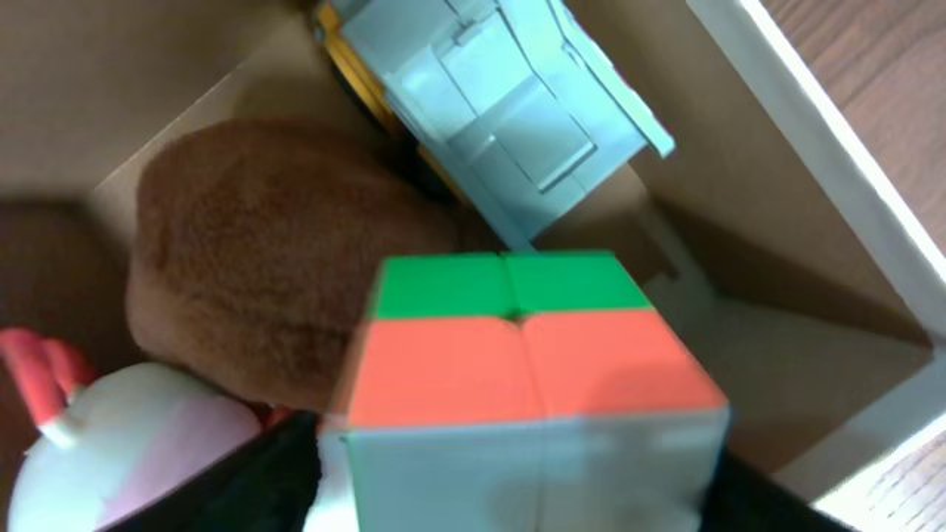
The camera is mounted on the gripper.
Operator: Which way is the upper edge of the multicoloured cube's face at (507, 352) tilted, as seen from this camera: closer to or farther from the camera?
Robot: Farther
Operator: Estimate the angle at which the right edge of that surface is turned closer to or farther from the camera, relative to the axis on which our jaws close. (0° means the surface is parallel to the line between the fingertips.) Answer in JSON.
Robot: {"direction": "none", "degrees": 0}
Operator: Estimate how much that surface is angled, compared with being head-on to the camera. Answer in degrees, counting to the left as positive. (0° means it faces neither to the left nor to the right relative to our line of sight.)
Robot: -4
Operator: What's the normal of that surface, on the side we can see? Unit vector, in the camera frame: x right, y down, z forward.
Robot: x=0.01, y=-0.84, z=-0.54
